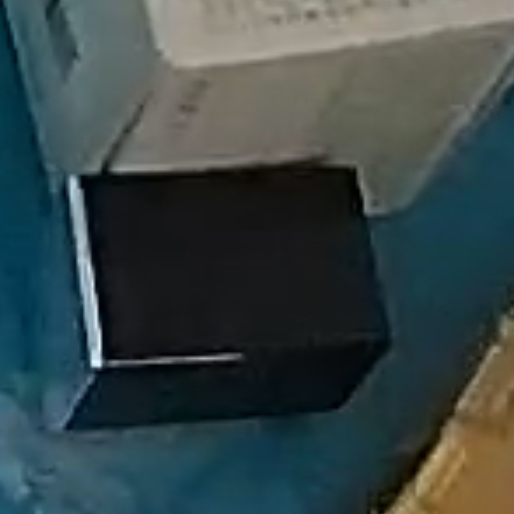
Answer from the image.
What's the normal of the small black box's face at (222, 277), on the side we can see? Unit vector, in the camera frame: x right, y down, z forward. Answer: x=0.25, y=-0.40, z=-0.88
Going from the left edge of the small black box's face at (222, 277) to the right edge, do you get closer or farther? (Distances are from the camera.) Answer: farther
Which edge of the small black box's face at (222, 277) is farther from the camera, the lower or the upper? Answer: upper
